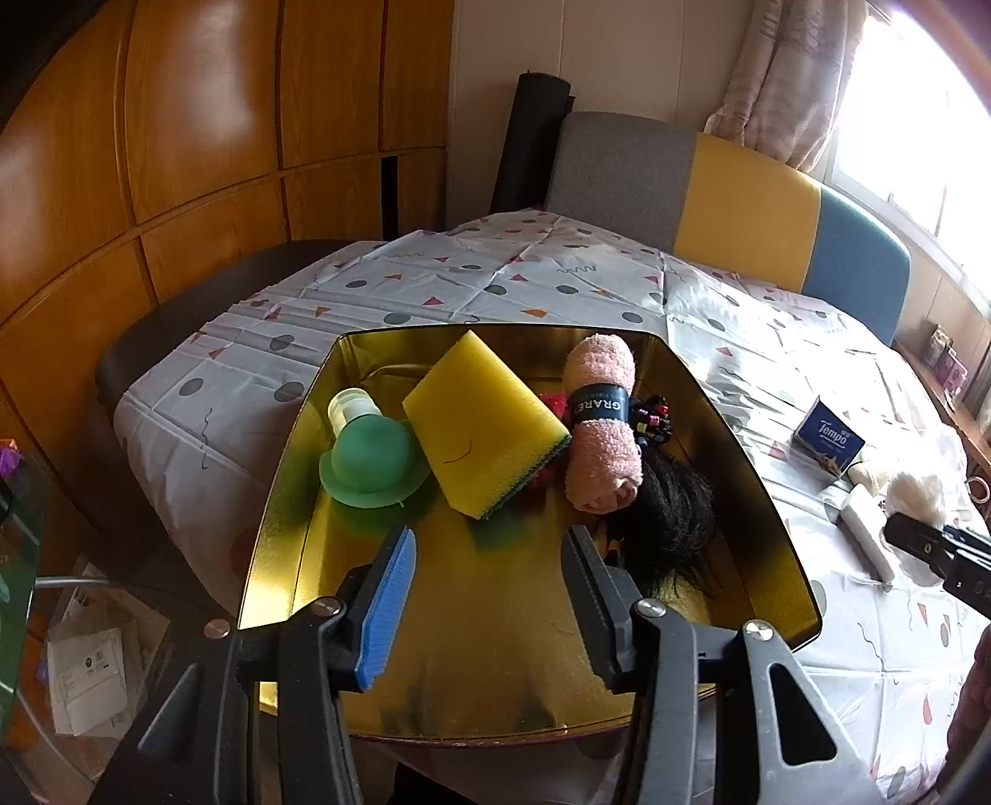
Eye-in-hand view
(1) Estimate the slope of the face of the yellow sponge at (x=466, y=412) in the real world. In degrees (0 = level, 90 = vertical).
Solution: 41 degrees
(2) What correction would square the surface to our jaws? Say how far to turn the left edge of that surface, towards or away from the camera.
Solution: Turn it towards the camera by 37 degrees
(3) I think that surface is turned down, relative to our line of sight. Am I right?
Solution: Nope
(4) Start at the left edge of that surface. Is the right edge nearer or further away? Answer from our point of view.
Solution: Nearer
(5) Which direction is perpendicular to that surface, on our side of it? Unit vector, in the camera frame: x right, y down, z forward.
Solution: (-0.57, -0.46, -0.68)
